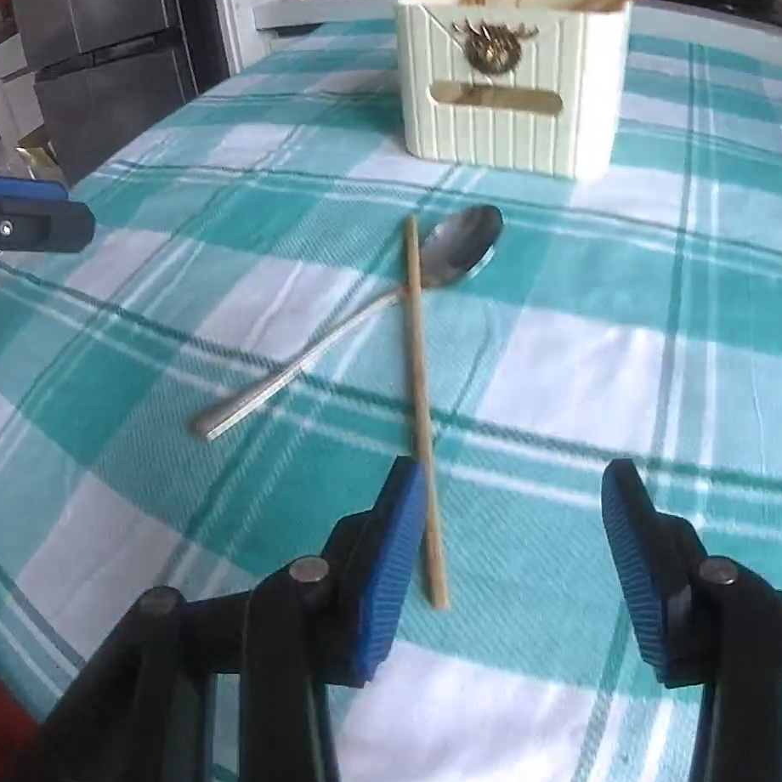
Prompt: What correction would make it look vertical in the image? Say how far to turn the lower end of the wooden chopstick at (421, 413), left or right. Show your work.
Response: Ends: lower (442, 609); upper (411, 215)
Result: Turn it 5° left

